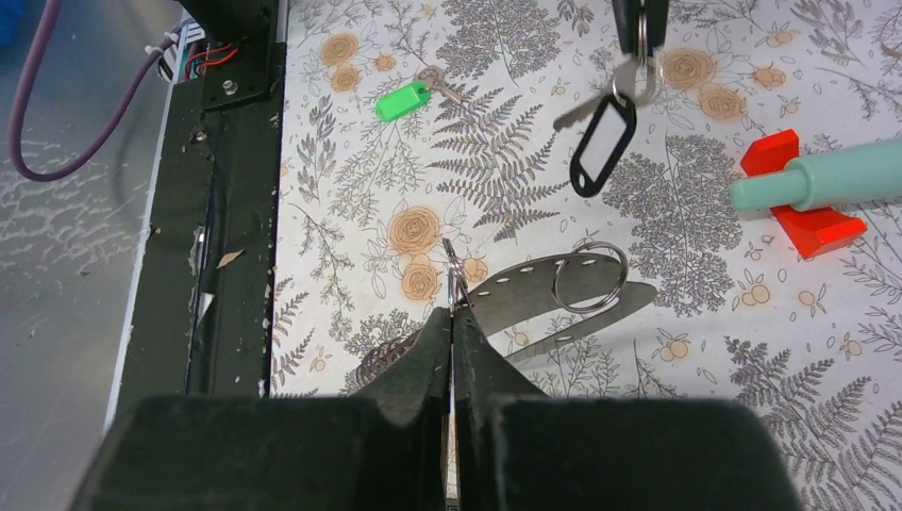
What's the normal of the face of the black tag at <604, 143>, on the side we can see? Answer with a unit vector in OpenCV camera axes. x=-0.91, y=0.16, z=-0.39
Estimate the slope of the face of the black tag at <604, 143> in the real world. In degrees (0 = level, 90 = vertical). 60°.
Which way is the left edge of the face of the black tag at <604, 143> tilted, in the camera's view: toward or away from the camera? Away from the camera.
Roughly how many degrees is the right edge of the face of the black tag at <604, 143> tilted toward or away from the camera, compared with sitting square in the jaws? Toward the camera by 64°.
